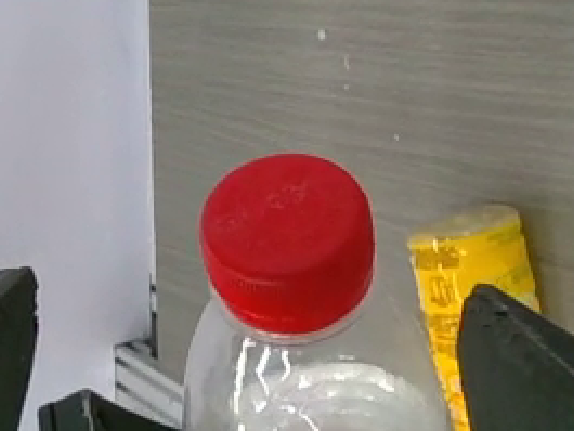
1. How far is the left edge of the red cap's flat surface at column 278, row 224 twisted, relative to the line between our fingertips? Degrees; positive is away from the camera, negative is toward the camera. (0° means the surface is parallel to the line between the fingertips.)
11
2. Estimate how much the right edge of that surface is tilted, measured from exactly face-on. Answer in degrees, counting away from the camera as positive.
-11
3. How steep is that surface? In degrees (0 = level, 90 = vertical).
55°
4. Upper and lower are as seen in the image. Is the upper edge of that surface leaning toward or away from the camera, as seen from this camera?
Away
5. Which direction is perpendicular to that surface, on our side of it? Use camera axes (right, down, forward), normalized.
(-0.16, -0.53, -0.84)
